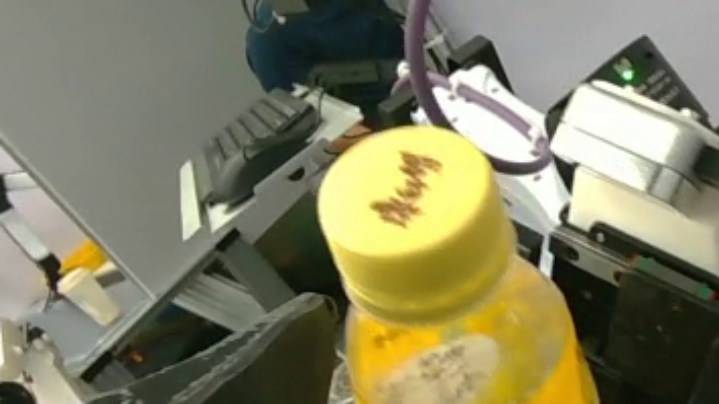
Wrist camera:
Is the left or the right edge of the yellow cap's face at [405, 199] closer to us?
right

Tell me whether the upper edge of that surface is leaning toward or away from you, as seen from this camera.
away

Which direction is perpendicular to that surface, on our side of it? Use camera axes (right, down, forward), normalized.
(-0.25, -0.62, -0.75)

